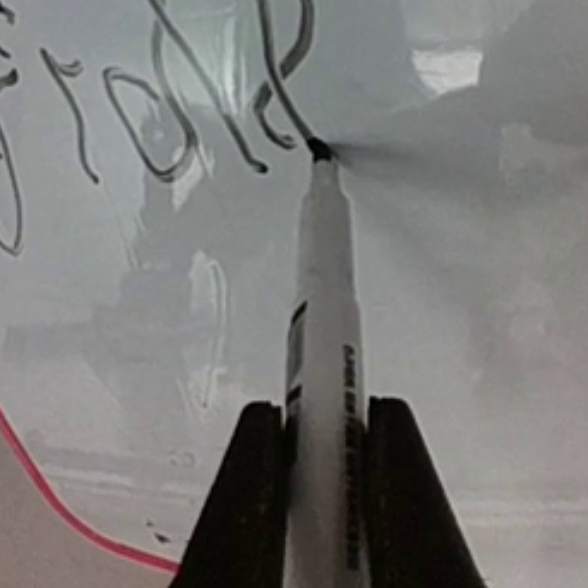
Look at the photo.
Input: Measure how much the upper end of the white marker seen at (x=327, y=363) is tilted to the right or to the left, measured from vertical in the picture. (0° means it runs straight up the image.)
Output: 0 deg.
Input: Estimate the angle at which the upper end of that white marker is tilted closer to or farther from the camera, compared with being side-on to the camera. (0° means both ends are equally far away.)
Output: Farther by 44 deg.
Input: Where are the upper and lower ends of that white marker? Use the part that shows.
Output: (x=327, y=140) and (x=326, y=587)
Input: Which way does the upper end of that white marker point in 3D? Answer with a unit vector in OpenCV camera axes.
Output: [0.03, -0.71, 0.71]
